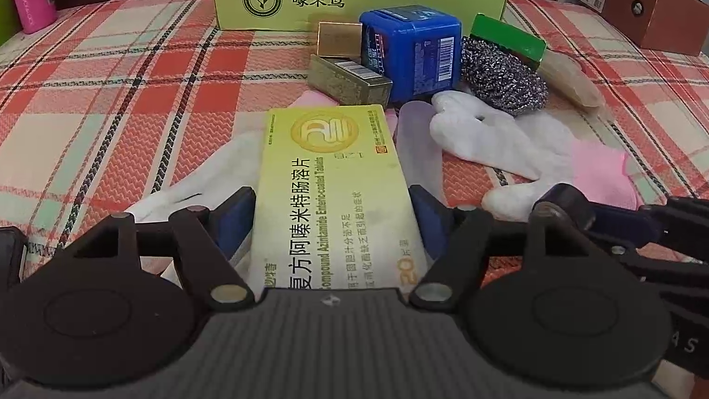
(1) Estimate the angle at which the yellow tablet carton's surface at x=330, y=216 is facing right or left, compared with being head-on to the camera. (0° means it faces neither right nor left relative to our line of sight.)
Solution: 9 degrees right.
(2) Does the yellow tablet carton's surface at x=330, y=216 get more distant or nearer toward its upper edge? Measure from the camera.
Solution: More distant.
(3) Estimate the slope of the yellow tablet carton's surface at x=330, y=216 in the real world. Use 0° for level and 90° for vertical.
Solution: 6 degrees.
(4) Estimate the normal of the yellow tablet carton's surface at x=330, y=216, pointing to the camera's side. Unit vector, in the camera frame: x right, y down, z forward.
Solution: (0.19, -0.55, -0.81)
